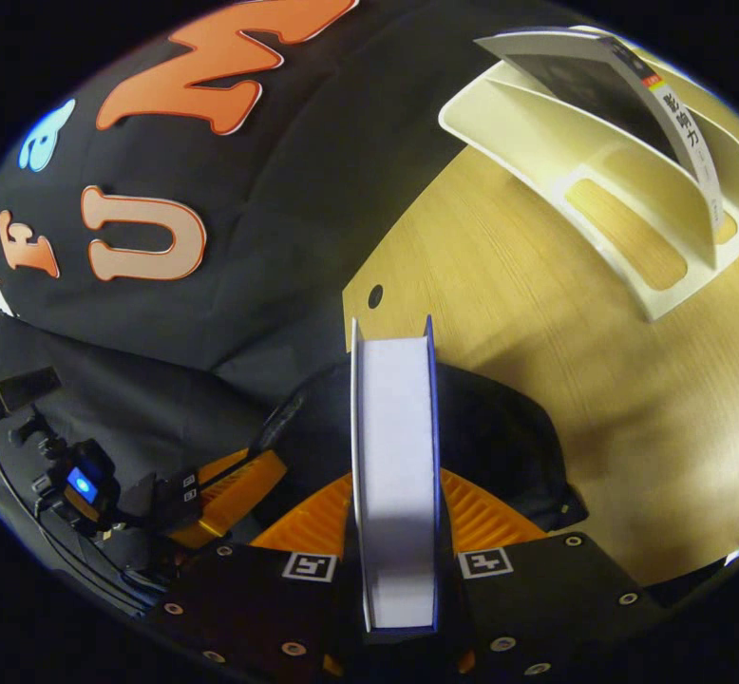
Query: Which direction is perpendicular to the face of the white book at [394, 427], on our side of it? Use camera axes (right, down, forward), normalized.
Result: [-0.12, -0.34, -0.93]
